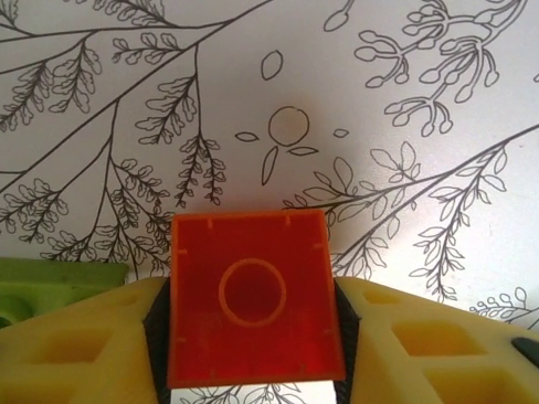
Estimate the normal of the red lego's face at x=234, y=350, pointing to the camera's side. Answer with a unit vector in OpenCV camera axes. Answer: (0.11, -0.15, -0.98)
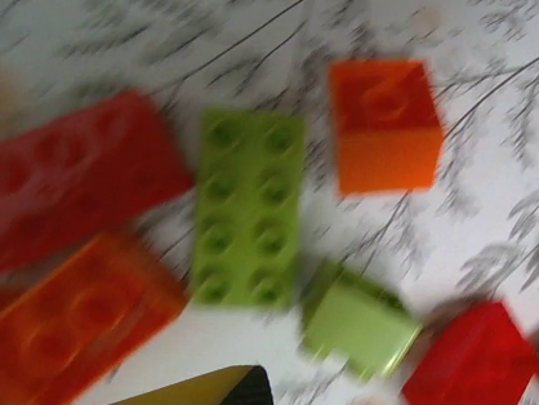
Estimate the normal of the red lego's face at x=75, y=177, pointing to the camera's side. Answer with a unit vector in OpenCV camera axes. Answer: (-0.02, 0.17, -0.98)
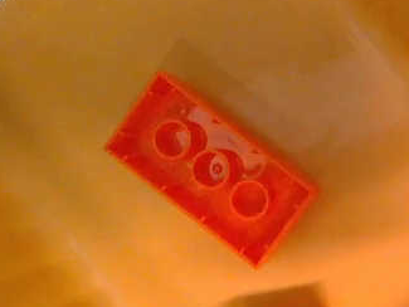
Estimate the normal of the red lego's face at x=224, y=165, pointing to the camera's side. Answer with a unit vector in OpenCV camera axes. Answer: (-0.38, -0.05, -0.92)
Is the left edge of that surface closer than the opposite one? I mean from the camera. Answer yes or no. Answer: No.
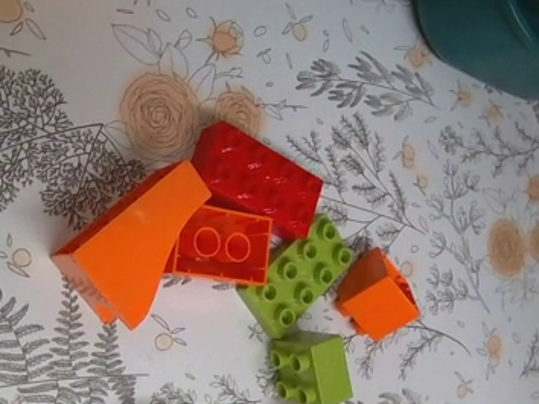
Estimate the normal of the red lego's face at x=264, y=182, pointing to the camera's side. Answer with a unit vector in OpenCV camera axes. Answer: (0.57, -0.11, -0.81)
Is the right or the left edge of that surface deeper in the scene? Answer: Right.
